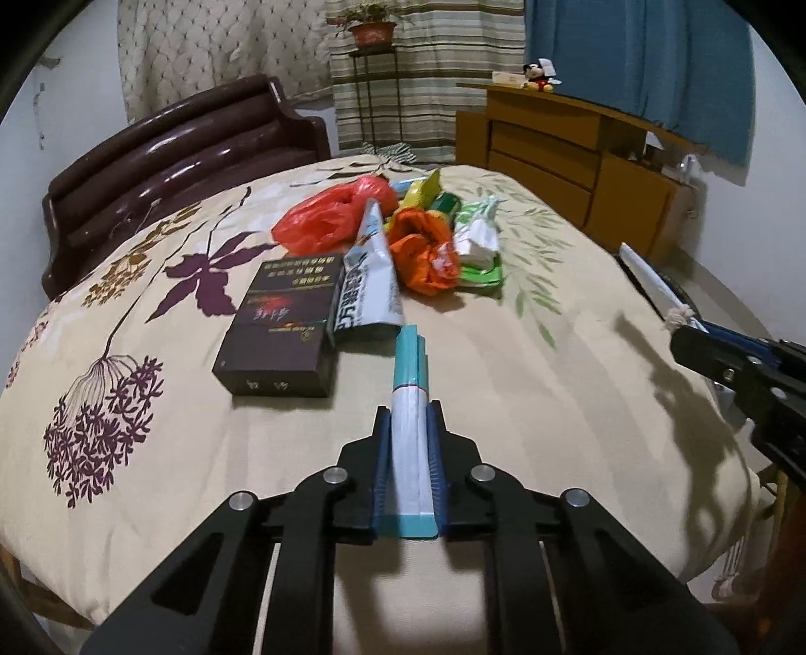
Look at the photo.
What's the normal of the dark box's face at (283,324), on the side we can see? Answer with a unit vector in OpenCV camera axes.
x=-0.05, y=-0.69, z=-0.72
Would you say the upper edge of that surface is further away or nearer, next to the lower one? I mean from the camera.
further away
